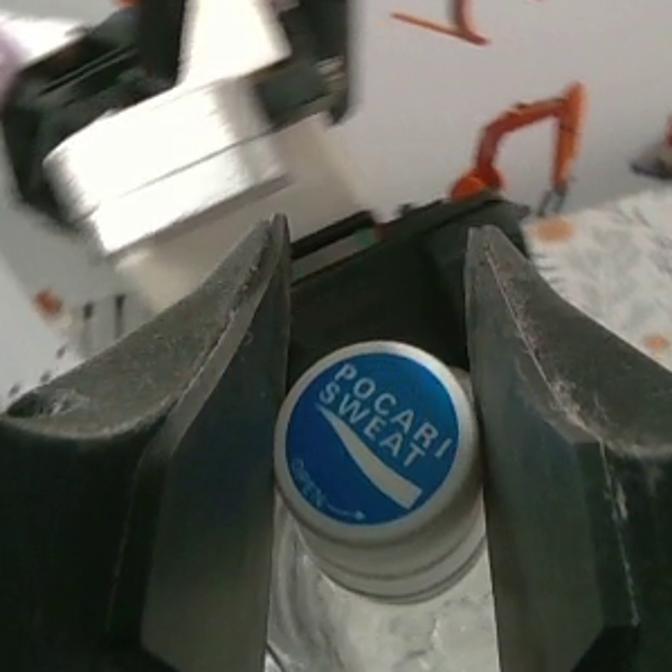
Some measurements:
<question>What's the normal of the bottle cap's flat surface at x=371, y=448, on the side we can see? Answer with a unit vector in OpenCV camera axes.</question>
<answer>[-0.17, -0.45, -0.88]</answer>
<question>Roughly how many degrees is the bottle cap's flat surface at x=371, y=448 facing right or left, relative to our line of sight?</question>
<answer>left by 9°</answer>
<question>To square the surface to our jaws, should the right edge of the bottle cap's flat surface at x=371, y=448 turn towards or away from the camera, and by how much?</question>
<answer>turn it away from the camera by 7°</answer>
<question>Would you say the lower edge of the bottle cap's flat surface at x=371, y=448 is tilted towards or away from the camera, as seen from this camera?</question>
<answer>towards the camera</answer>
